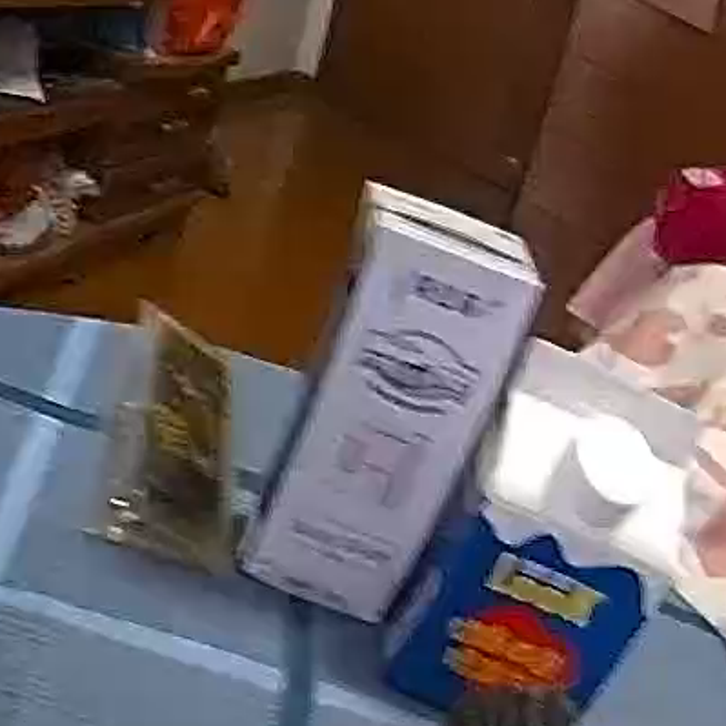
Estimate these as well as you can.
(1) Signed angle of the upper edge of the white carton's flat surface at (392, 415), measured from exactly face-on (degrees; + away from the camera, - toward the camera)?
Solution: -28
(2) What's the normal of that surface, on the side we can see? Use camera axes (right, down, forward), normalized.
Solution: x=0.03, y=0.43, z=-0.90
